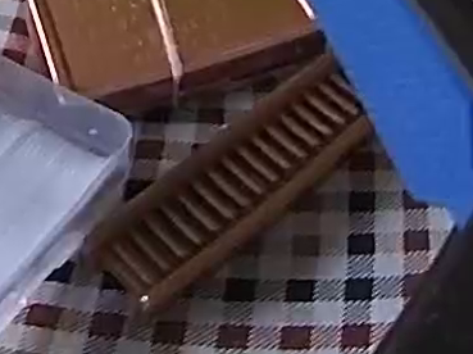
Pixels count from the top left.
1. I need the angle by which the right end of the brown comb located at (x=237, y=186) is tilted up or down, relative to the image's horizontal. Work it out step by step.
Ends: right (x=355, y=79); left (x=109, y=281)
Result: 39 degrees up.
